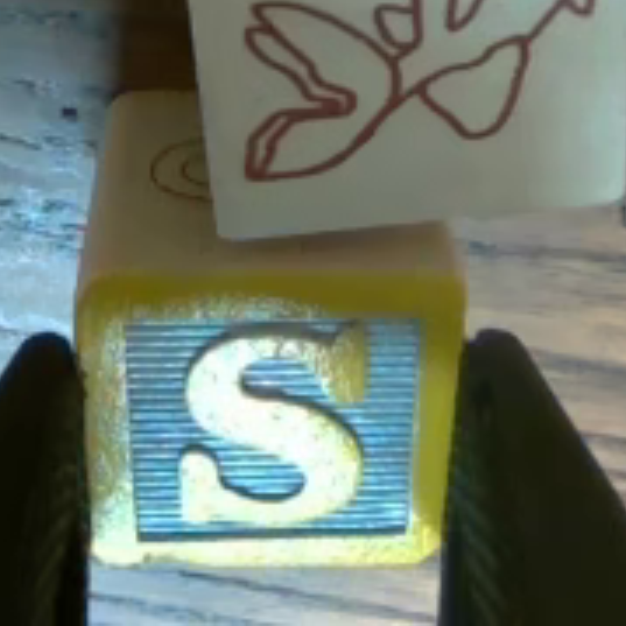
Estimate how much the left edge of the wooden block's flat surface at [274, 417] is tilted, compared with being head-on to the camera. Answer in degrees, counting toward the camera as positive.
2

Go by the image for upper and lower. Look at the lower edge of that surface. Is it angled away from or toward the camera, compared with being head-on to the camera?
Away.

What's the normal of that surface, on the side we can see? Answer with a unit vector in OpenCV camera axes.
(0.06, 0.56, -0.82)

